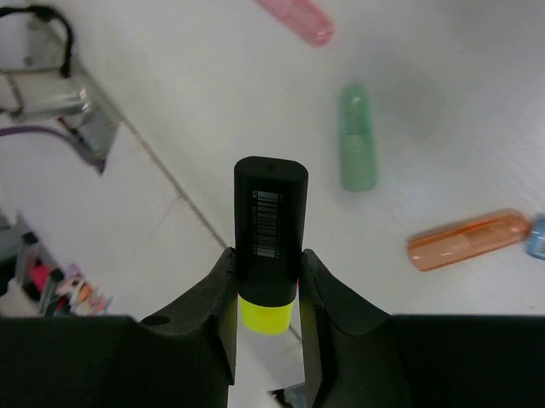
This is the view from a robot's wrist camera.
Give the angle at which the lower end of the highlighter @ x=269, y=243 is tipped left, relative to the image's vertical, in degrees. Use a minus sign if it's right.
1
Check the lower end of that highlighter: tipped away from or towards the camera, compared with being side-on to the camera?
away from the camera
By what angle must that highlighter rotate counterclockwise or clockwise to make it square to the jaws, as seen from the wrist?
turn it counterclockwise by 1 degree
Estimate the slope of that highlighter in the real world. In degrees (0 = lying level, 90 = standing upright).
10 degrees
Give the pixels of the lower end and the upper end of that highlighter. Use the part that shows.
x=268, y=334 and x=270, y=157
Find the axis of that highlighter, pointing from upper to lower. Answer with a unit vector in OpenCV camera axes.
[-0.01, 0.80, 0.60]
